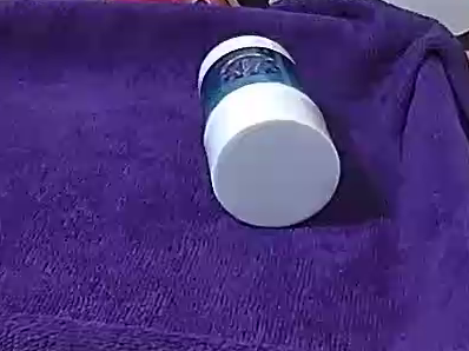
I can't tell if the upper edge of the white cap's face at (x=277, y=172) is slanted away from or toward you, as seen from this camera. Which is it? toward
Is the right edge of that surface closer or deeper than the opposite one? deeper
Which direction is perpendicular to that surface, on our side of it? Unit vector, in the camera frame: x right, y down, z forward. (0.10, 0.43, -0.90)
